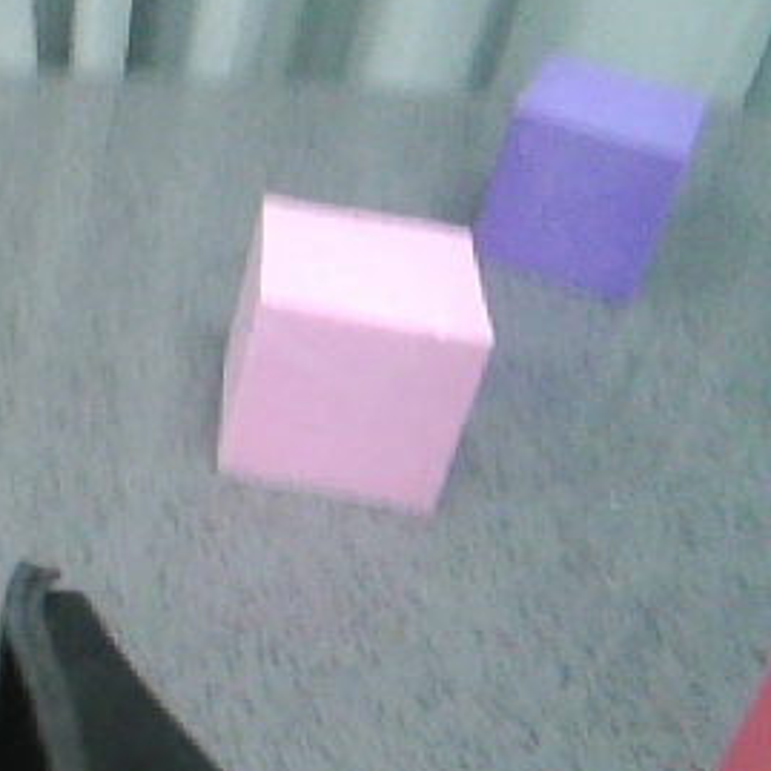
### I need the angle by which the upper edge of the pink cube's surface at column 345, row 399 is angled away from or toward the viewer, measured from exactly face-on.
34° toward the viewer.

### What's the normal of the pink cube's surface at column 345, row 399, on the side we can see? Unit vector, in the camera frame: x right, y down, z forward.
(0.02, 0.56, -0.83)

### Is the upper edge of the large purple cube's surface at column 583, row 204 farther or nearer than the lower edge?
Nearer.

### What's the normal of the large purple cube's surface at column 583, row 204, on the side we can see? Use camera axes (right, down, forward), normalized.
(-0.29, 0.46, -0.84)

